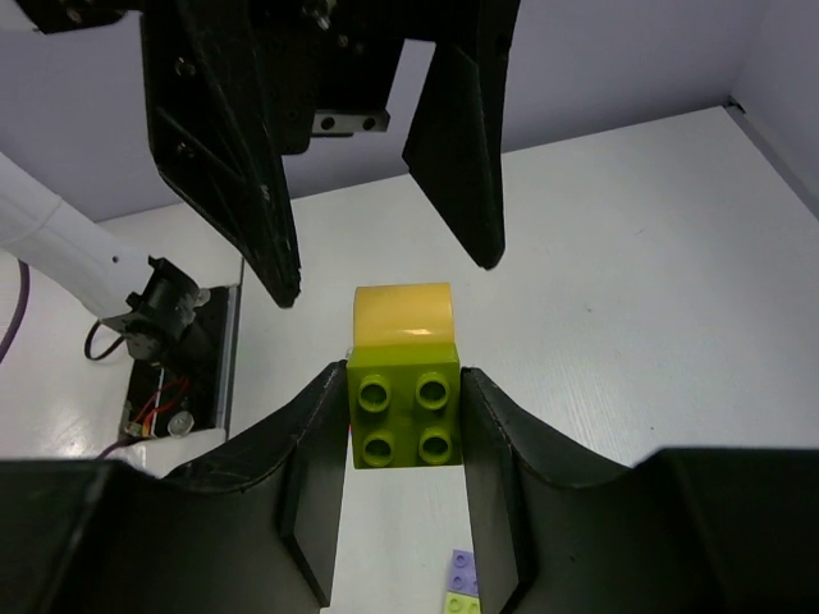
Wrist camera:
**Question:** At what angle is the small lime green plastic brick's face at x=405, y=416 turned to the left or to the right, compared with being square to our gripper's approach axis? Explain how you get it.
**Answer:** Normal (right, down, forward): [-0.01, 0.20, -0.98]
Fingers: [0.00, -0.76, 0.65]
Result: 0°

